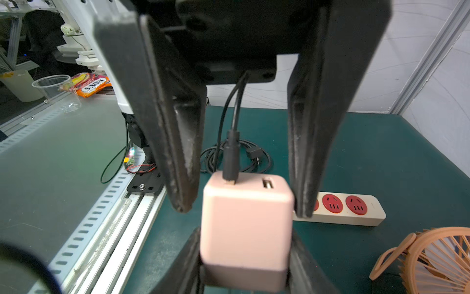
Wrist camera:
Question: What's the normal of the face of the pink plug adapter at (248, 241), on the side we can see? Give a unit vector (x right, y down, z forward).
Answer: (-0.02, 0.11, -0.99)

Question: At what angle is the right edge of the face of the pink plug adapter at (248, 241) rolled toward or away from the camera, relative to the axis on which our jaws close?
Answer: 1 degree away from the camera

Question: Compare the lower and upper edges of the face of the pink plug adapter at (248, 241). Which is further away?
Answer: the lower edge

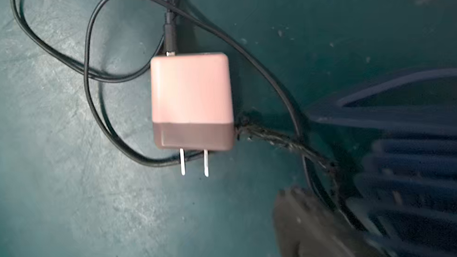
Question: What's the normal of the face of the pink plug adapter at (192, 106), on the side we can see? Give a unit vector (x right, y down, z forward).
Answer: (0.14, 0.25, -0.96)

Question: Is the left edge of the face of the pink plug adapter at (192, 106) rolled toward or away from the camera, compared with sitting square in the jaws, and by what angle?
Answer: 10 degrees away from the camera

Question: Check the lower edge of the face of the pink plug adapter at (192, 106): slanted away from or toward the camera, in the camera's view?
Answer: away from the camera

